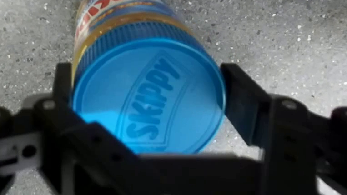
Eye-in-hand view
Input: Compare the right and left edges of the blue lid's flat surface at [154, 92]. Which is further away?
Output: The right edge.
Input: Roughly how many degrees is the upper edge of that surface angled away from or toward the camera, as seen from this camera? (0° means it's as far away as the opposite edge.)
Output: Toward the camera by 25°.
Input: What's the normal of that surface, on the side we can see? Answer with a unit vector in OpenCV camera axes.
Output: x=0.26, y=0.42, z=-0.87
